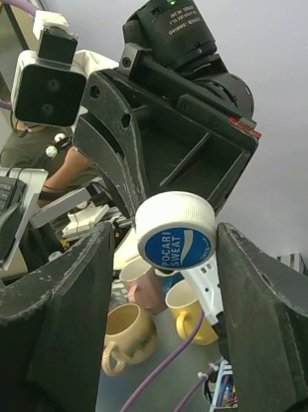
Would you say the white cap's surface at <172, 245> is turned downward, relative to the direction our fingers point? no
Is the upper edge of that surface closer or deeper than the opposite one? closer
